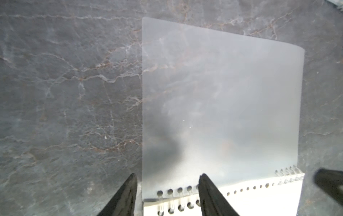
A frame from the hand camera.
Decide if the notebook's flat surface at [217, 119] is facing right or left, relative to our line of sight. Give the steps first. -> Normal (right, down, forward): (0.29, 0.05, -0.96)
Result: Right
